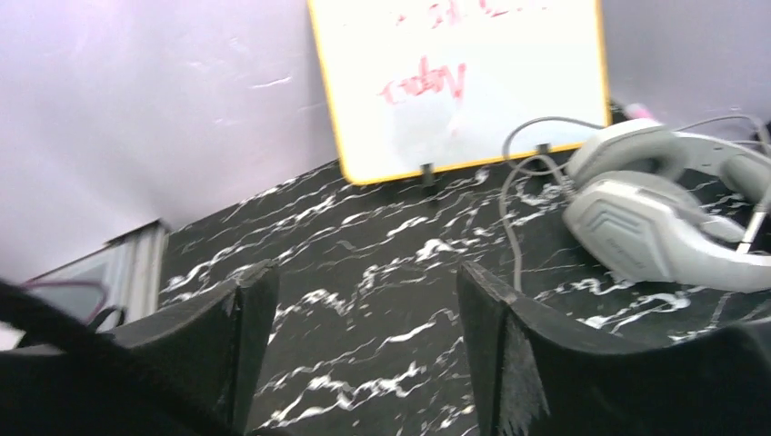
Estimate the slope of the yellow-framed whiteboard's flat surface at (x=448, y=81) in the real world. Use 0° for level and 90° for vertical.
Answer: 55 deg
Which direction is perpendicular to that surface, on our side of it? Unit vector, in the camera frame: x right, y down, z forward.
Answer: (-0.15, 0.19, -0.97)
